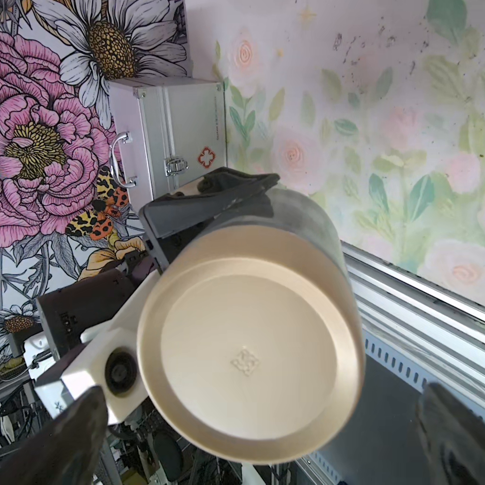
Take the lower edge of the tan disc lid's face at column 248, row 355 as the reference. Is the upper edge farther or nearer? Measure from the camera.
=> nearer
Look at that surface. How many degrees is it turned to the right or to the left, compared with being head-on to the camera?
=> 17 deg left
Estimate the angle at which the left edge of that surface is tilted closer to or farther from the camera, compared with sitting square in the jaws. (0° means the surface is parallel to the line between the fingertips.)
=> 11 deg farther
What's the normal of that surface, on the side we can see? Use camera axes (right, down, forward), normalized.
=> x=-0.26, y=0.33, z=-0.91
